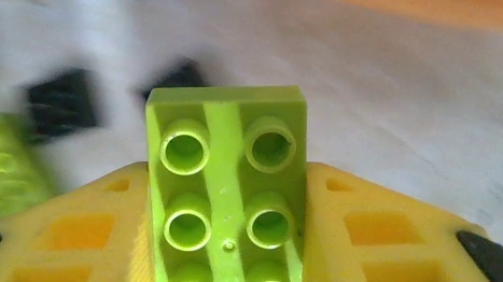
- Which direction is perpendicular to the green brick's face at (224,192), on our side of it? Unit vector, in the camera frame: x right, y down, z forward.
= [0.06, 0.40, -0.91]
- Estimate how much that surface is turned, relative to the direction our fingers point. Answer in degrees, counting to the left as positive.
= 0
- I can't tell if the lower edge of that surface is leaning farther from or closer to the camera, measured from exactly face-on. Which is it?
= Farther.
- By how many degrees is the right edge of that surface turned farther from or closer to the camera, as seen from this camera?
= 0°.
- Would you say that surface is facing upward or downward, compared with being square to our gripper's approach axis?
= Up.
